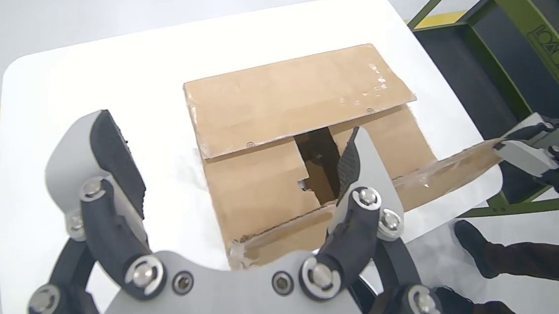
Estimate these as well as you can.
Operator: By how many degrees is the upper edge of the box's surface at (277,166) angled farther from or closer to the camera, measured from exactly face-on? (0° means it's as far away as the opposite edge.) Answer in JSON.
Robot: {"direction": "farther", "degrees": 10}
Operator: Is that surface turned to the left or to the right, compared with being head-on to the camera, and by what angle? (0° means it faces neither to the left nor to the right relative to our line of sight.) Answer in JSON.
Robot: {"direction": "right", "degrees": 15}
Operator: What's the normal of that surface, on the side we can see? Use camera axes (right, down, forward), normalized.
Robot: (0.27, -0.20, -0.94)
